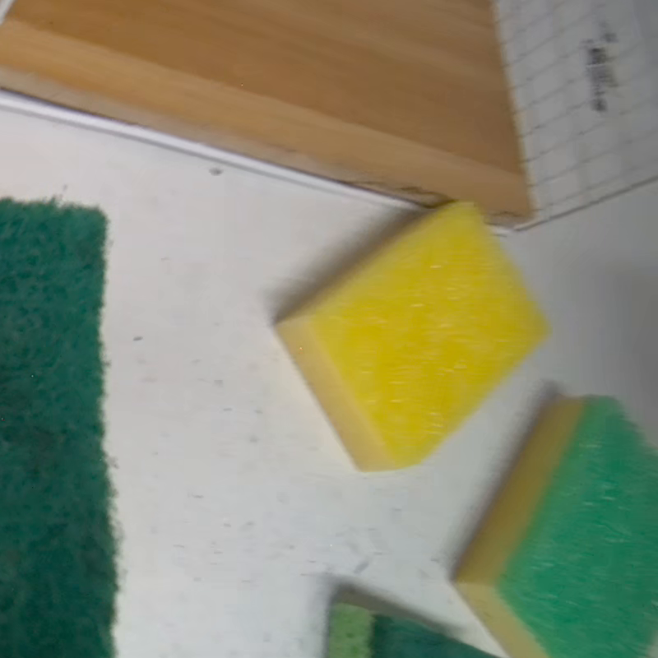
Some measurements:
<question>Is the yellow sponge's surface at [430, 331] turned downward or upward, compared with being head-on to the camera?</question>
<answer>up</answer>
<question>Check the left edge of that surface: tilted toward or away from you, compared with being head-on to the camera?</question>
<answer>toward</answer>
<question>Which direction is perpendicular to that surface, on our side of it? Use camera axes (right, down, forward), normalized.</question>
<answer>[0.78, -0.26, -0.57]</answer>
